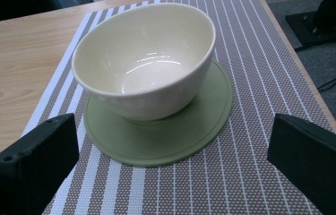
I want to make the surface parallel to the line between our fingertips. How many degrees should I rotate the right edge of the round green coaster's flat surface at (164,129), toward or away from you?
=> Turn it away from me by 12°
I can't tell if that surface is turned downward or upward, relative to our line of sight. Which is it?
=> Up
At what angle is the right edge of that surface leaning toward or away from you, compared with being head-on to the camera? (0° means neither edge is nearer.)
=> Toward by 11°
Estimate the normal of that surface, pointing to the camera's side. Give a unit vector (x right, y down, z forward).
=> [-0.16, -0.59, -0.79]
